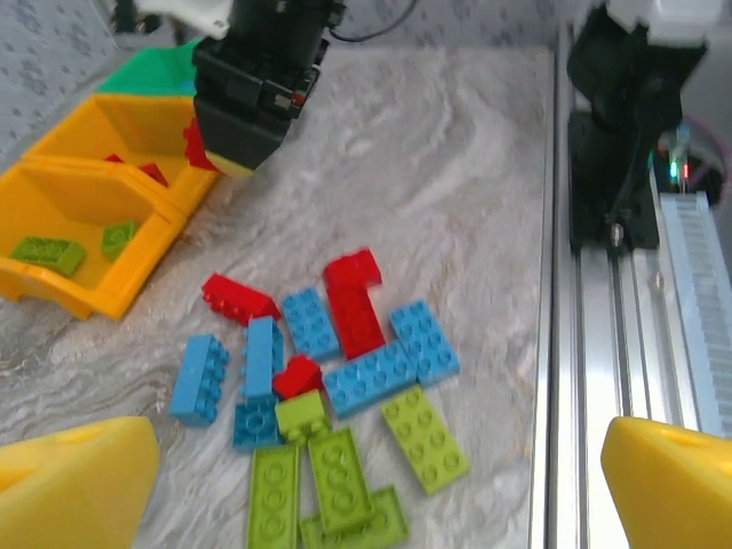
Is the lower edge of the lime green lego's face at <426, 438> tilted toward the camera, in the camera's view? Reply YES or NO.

YES

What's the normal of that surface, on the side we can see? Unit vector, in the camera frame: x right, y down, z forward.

(-0.16, -0.59, -0.79)

